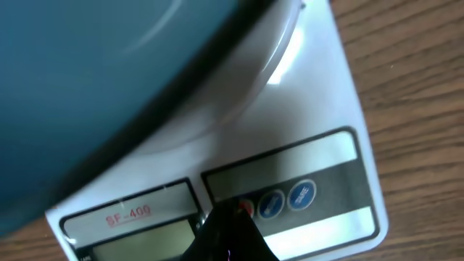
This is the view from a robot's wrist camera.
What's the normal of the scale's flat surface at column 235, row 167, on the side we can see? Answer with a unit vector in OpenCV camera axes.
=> (-0.04, 0.17, -0.98)
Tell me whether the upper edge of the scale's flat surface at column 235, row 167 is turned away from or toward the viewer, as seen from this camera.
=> Toward
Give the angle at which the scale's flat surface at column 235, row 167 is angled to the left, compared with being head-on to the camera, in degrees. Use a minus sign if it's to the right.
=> 2
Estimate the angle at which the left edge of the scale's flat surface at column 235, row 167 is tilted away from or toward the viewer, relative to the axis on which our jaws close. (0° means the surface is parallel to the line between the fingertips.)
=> Away by 2°
